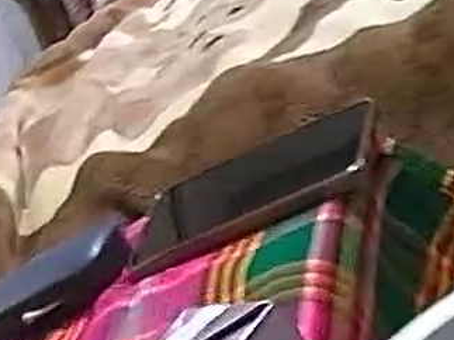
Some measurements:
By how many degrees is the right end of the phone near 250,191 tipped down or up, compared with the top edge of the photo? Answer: 26 degrees up
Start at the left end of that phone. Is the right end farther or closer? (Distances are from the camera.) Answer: closer
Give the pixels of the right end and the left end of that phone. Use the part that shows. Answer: 382,131 and 123,256
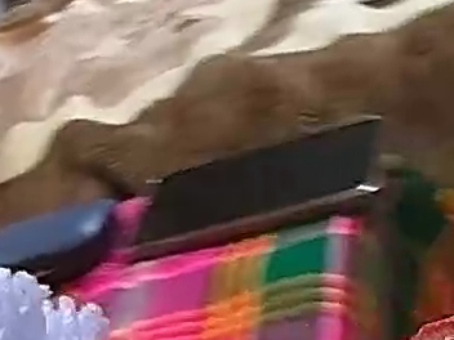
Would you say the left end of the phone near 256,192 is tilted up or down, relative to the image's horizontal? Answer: down
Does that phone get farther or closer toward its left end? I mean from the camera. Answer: farther
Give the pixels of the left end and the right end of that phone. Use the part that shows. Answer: 125,233 and 389,154
